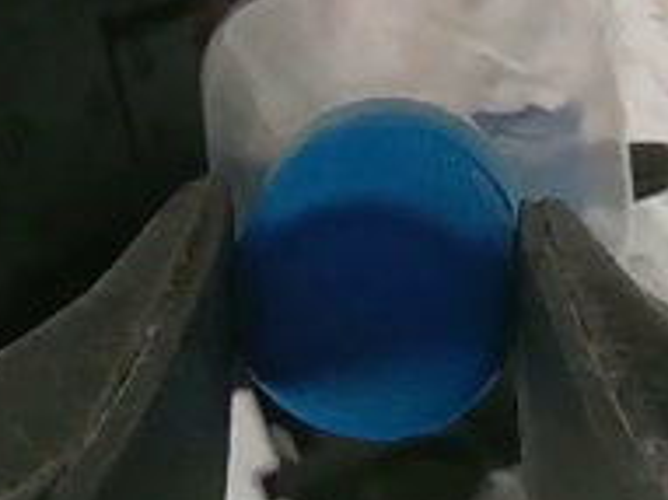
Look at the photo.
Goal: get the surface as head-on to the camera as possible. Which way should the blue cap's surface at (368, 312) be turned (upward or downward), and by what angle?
turn it 26° upward
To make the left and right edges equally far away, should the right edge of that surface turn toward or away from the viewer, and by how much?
turn it 4° away from the viewer
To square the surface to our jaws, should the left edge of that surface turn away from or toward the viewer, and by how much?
turn it 2° toward the viewer
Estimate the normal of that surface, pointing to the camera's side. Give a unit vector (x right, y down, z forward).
x=-0.08, y=0.40, z=-0.91
